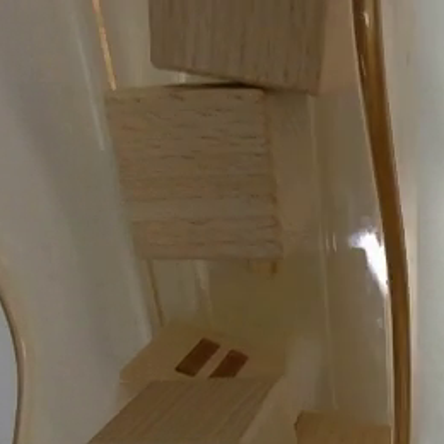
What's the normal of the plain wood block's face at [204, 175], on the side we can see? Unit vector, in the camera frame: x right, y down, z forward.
[-0.30, 0.19, -0.93]
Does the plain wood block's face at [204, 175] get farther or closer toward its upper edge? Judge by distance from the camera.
Closer.
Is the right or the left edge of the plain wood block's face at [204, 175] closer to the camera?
The right edge.
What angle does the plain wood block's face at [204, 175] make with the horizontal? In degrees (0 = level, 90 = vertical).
4°.
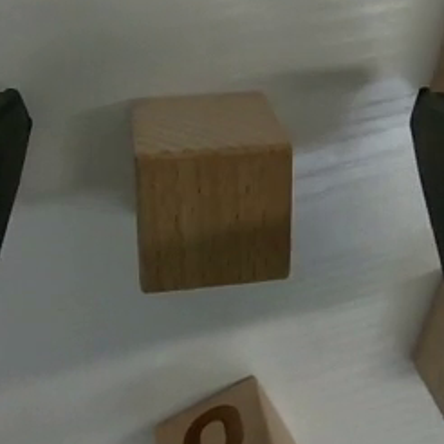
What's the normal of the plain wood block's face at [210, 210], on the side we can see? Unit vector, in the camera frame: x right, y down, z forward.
[0.14, 0.48, -0.86]
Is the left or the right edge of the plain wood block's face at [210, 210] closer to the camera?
The left edge.
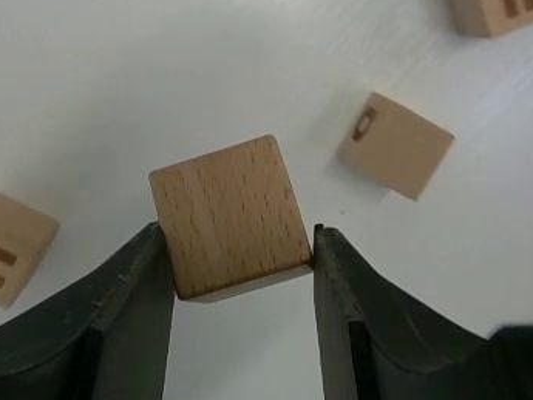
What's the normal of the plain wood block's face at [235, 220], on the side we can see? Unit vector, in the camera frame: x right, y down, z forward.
[-0.01, -0.05, -1.00]
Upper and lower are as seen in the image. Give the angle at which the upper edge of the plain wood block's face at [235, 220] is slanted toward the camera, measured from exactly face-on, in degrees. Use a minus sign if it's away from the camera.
-1
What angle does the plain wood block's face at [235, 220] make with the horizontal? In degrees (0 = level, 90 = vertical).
20°.
